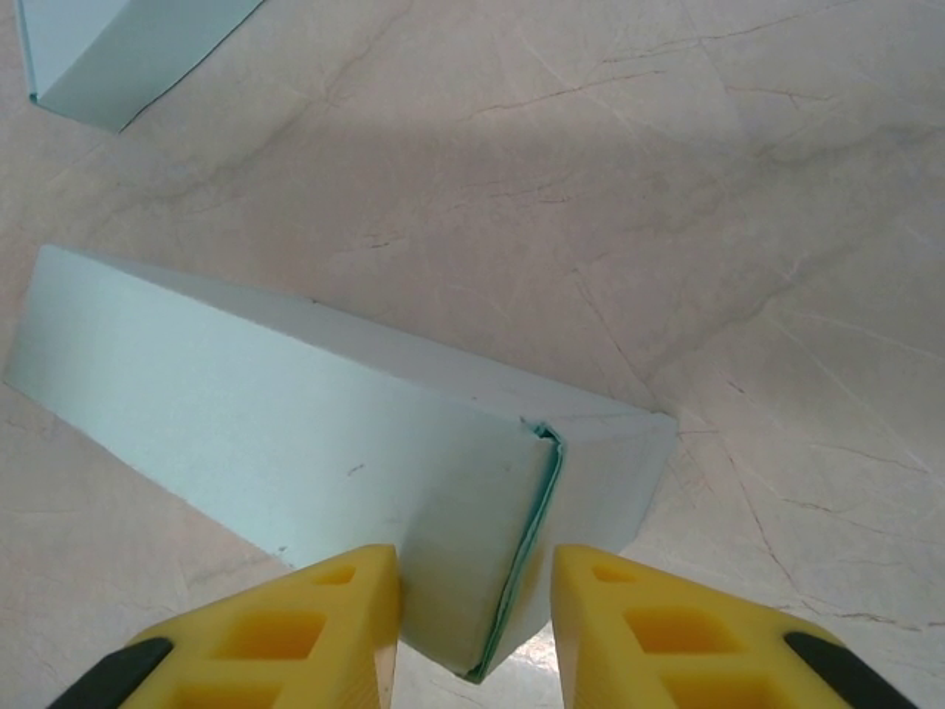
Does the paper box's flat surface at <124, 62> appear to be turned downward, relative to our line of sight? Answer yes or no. Yes.
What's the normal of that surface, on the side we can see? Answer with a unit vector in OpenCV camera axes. [0.26, 0.94, -0.22]
